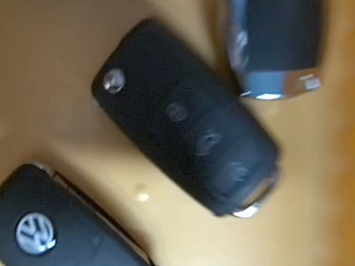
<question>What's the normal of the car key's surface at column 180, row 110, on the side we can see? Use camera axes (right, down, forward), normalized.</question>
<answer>x=0.15, y=0.12, z=-0.98</answer>
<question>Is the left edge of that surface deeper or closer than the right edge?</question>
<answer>Closer</answer>
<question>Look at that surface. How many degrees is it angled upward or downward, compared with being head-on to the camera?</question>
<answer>4° down</answer>
